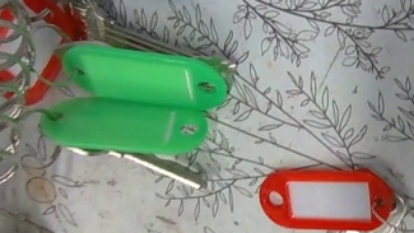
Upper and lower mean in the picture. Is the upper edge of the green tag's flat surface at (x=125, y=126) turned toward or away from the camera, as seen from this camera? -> Away from the camera
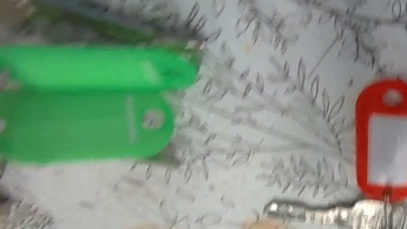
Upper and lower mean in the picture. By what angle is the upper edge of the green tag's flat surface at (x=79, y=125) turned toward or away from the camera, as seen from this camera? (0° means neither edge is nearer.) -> Away from the camera by 5°
